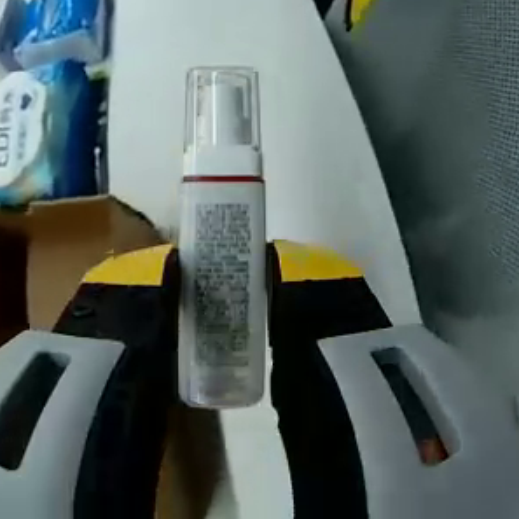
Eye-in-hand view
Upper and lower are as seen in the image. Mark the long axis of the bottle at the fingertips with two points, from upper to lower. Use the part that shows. (220, 68) and (225, 408)
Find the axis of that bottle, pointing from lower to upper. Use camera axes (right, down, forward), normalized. (-0.04, -1.00, -0.01)
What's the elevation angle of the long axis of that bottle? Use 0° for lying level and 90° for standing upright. 7 deg
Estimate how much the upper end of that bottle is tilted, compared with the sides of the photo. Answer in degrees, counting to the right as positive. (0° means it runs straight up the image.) -1
